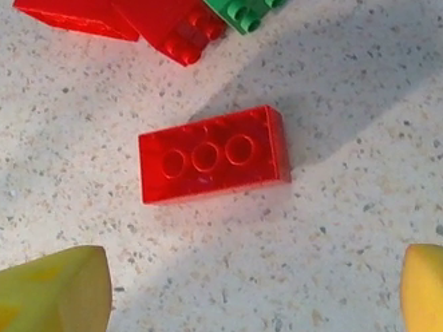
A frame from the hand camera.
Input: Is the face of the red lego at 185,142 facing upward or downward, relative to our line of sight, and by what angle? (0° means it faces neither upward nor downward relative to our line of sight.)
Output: 11 deg upward
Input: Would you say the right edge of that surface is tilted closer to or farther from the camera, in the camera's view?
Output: closer to the camera
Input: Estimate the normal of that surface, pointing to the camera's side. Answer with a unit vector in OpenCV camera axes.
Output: x=-0.39, y=-0.13, z=-0.91
